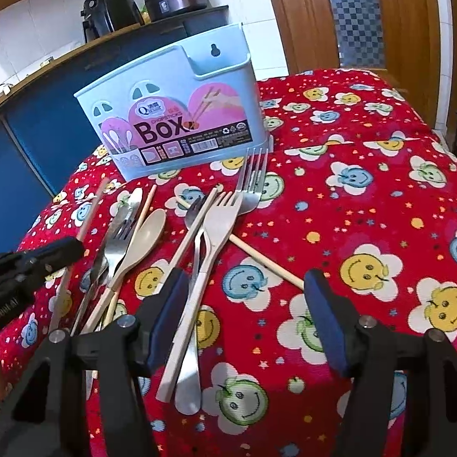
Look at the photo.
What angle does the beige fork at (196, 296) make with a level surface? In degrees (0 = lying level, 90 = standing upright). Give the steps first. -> Ends: upper (232, 190); lower (163, 401)
Axis, lower to upper (right, down, forward): x=0.25, y=-0.80, z=0.55
Up: x=-0.33, y=-0.62, z=-0.71
Result: 2°.
